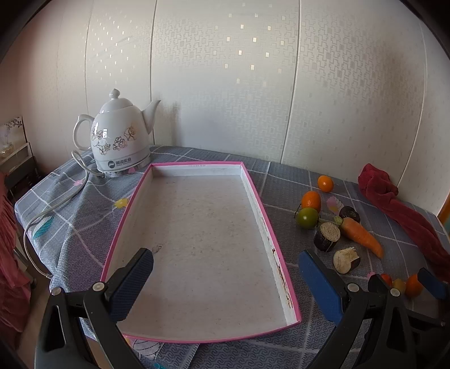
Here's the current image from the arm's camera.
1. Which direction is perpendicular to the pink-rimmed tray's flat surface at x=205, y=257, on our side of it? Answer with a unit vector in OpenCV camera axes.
x=0.05, y=-0.84, z=-0.54
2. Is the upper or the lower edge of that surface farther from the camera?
Upper.
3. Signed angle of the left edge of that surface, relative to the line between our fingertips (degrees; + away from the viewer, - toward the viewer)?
-2
